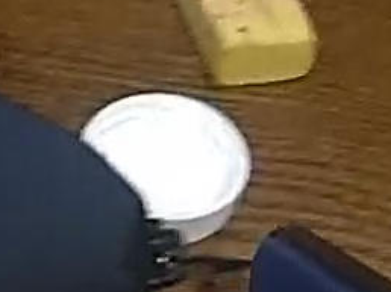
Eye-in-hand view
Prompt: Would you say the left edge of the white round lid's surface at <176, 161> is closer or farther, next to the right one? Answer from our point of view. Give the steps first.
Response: Normal (right, down, forward): x=0.27, y=-0.63, z=-0.73
Result: closer

